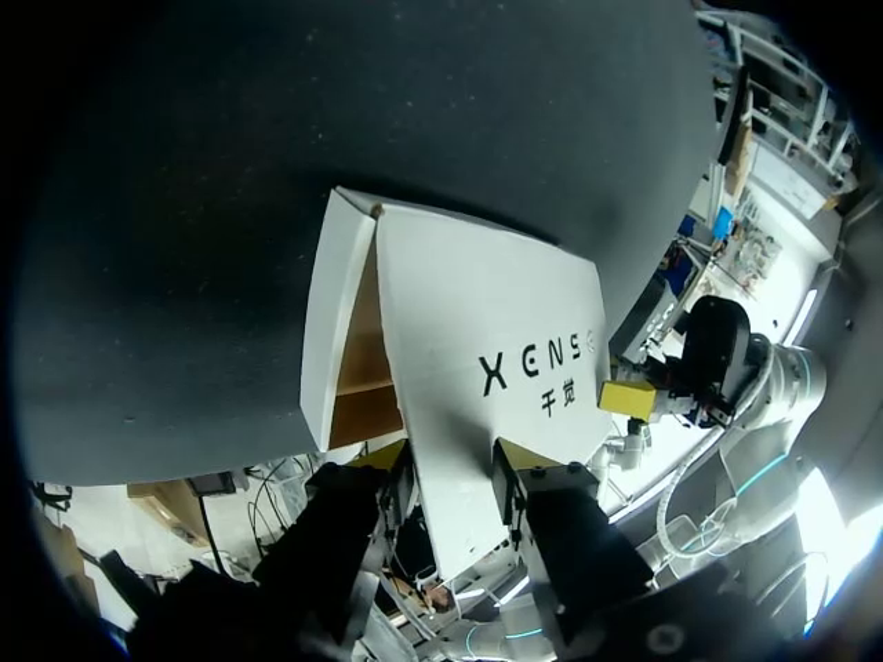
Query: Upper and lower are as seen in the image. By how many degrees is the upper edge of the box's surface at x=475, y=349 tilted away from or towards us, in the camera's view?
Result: 0°.
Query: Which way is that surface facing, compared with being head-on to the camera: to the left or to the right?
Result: Right.
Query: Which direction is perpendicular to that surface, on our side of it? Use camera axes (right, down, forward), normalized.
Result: [0.67, -0.04, -0.74]
